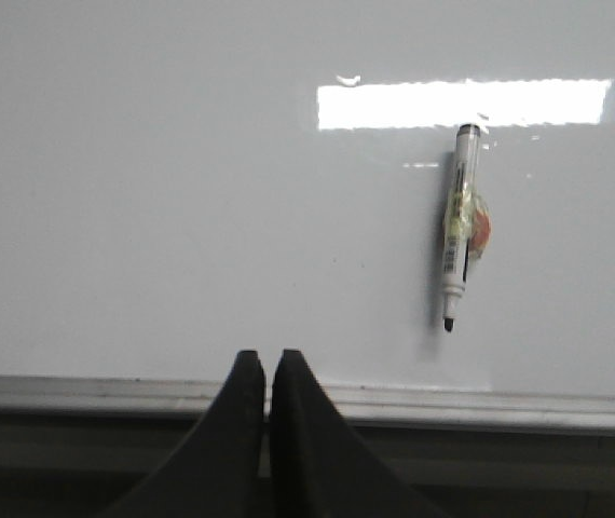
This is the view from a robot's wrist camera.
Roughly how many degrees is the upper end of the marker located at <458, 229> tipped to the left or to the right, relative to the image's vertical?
6° right
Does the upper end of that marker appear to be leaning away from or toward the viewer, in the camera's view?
Away
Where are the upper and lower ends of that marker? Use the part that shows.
<469, 124> and <448, 331>
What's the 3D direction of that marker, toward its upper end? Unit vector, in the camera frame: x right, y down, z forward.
(0.18, -0.94, 0.29)
